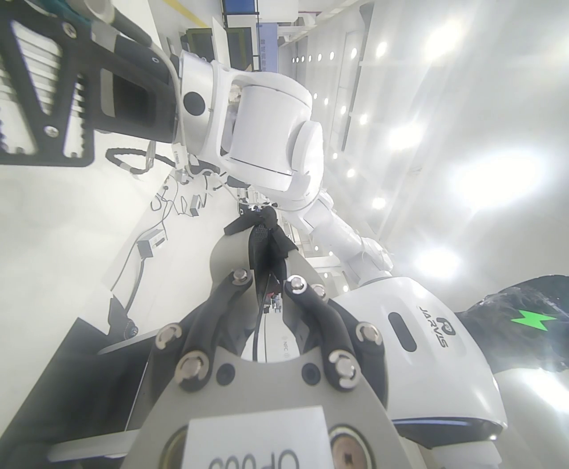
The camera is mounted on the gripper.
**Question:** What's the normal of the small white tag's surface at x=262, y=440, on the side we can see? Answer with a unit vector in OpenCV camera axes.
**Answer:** (0.02, -0.84, -0.54)

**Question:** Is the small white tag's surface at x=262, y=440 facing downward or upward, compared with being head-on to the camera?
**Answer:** upward

